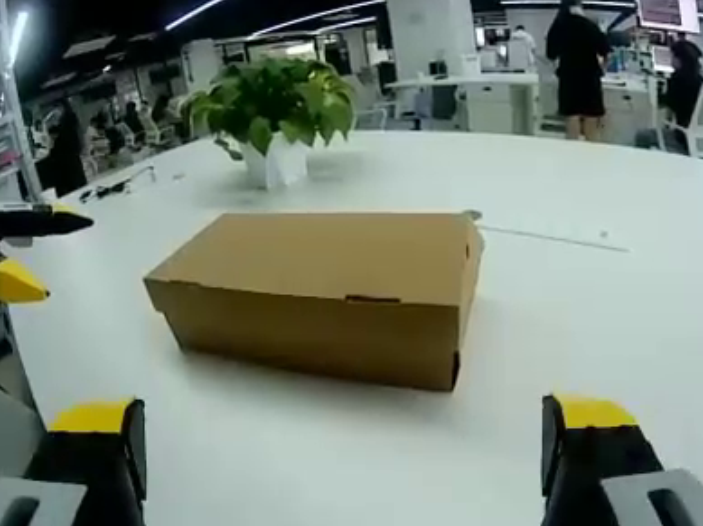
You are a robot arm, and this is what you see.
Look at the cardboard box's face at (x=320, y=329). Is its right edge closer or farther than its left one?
closer
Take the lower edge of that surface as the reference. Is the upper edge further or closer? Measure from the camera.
closer
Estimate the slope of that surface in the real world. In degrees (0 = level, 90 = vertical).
88°
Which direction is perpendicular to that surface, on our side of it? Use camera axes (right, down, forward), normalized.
x=-0.30, y=0.54, z=-0.78
